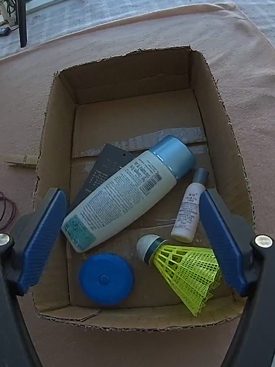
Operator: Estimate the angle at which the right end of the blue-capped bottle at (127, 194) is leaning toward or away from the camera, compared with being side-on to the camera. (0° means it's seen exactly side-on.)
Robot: 2 degrees away from the camera
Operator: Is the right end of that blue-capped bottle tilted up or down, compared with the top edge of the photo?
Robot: up
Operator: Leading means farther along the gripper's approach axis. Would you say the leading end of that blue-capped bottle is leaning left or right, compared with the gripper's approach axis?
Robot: right
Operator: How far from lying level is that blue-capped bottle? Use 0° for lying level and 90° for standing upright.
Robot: 1 degree
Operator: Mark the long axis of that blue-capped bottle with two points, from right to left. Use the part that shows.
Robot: (185, 144) and (68, 241)
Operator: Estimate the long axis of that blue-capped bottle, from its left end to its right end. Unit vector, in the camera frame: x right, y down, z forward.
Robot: (0.76, -0.64, 0.09)
